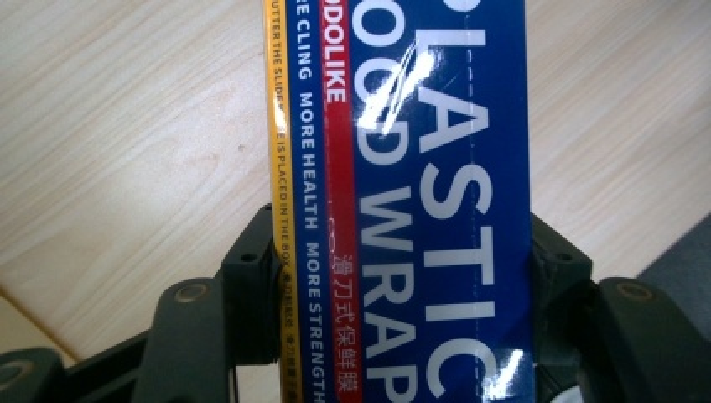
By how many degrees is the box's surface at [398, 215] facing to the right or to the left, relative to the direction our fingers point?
2 degrees to the right
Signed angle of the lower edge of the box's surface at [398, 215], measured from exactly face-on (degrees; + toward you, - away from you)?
-4
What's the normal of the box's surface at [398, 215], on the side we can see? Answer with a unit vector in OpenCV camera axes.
x=0.04, y=0.02, z=-1.00
